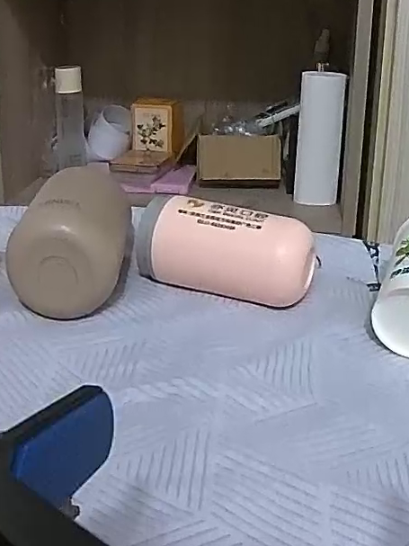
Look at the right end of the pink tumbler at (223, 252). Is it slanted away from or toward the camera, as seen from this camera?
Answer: toward
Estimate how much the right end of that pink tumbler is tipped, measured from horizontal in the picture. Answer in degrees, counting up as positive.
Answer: -15
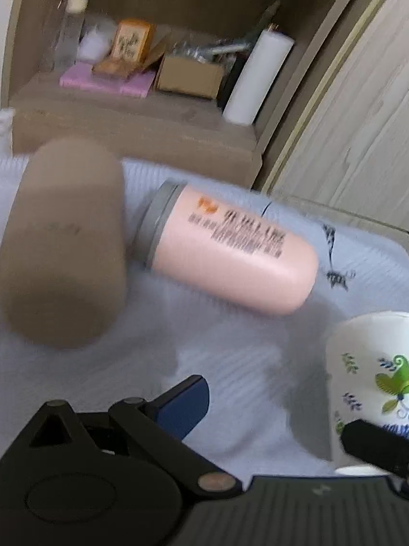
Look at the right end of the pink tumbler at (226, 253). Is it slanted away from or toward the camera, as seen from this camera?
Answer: away
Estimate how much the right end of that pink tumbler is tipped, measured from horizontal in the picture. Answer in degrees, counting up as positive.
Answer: -23
